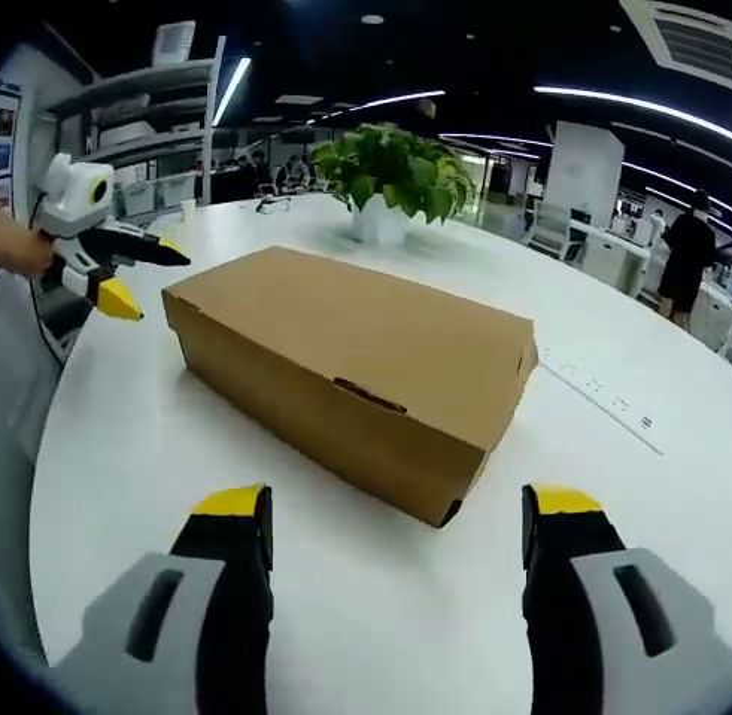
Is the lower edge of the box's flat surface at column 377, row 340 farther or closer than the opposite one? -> Closer
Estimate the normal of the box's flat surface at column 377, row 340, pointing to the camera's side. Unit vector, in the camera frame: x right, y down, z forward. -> [0.04, -0.81, -0.58]
